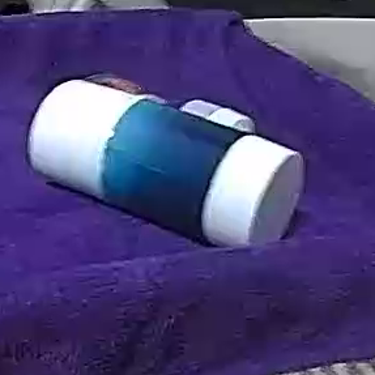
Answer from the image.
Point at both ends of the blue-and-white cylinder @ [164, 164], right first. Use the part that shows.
[290, 221] and [34, 116]
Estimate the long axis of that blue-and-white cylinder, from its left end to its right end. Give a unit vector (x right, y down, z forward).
x=0.84, y=0.37, z=-0.40
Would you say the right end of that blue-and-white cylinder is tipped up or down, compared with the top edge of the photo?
Down
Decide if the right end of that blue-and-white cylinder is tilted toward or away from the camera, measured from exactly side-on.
Toward
